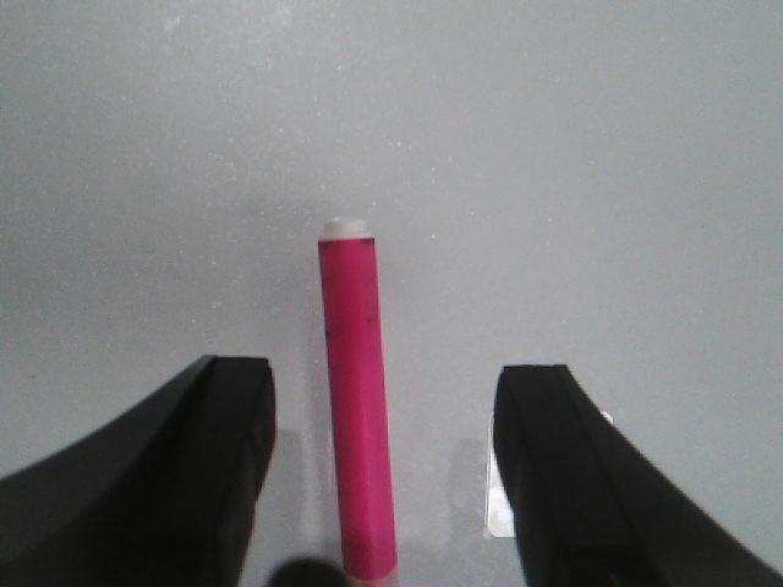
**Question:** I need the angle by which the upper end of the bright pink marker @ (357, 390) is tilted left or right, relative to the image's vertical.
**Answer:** Left by 3 degrees.

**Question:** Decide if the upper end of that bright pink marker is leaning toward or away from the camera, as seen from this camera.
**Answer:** Toward.

